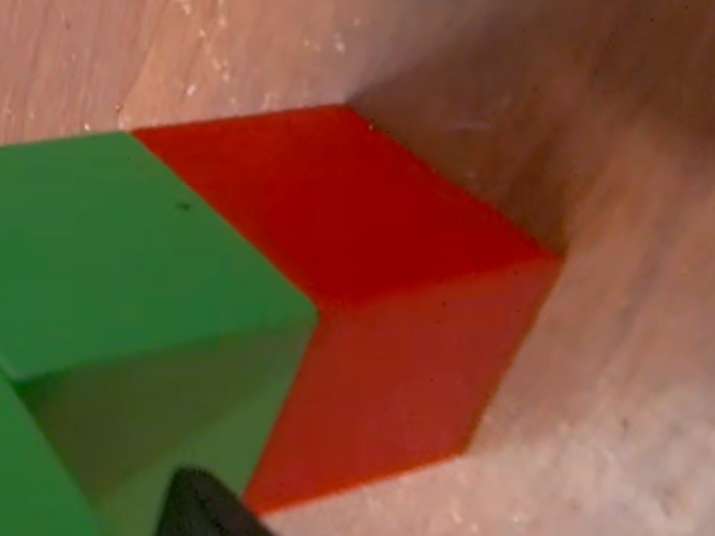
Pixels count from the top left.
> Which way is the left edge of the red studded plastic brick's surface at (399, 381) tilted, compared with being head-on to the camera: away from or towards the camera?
towards
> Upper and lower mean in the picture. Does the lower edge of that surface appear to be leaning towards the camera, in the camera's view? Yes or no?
no
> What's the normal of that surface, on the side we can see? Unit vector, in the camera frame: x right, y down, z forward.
(0.68, 0.59, -0.44)
